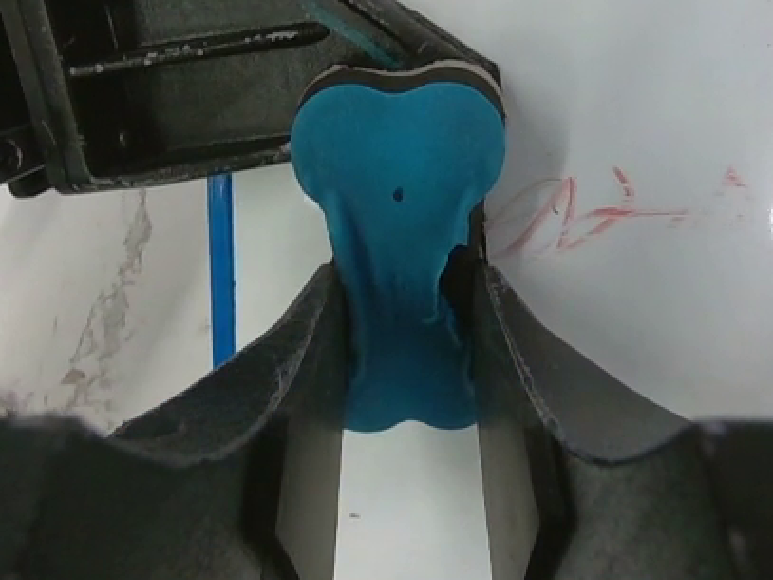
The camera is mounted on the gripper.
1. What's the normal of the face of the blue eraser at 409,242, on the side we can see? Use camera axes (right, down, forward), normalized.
x=0.01, y=0.33, z=-0.94
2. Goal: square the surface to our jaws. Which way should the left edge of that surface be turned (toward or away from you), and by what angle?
turn it 3 degrees away from me
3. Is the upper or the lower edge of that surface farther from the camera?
lower
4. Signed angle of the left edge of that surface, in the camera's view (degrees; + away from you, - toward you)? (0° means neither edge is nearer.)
-2
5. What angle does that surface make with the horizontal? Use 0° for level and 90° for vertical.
33 degrees
